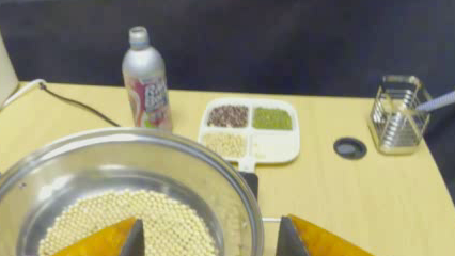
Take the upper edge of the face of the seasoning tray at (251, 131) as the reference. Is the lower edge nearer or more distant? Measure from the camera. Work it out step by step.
Normal (right, down, forward): (-0.05, -0.75, -0.66)
Result: Nearer
